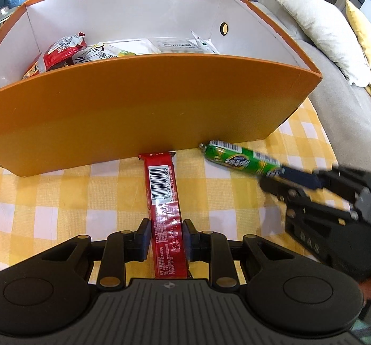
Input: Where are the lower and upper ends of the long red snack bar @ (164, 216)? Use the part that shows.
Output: (172, 279) and (156, 152)
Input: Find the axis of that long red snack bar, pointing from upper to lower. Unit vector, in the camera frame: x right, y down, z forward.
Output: x=0.16, y=0.88, z=-0.45
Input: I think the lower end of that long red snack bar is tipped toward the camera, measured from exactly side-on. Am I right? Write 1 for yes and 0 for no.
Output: 1
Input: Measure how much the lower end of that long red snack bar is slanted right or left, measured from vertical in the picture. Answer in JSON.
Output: {"direction": "right", "degrees": 7}
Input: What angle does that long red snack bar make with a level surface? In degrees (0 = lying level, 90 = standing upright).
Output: 7 deg
